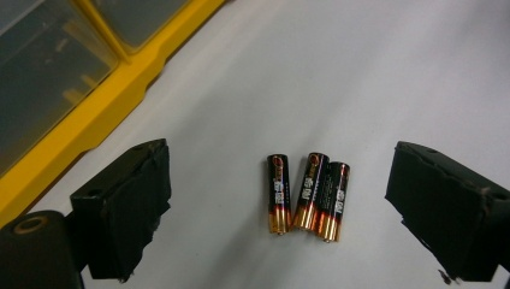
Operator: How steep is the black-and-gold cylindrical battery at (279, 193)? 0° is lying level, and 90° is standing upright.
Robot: 3 degrees
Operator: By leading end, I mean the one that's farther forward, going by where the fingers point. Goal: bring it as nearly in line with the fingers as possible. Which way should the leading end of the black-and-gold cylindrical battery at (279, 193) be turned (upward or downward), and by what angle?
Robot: turn it down by 57 degrees
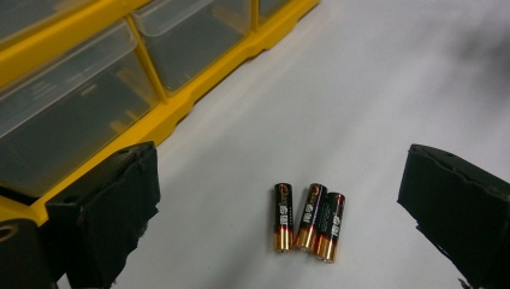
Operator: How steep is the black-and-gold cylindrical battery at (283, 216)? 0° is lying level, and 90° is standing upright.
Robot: 3 degrees
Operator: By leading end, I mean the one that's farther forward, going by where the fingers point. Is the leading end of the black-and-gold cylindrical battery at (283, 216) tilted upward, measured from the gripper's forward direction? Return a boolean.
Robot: true
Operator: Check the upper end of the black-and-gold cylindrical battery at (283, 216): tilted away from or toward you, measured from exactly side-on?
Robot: away
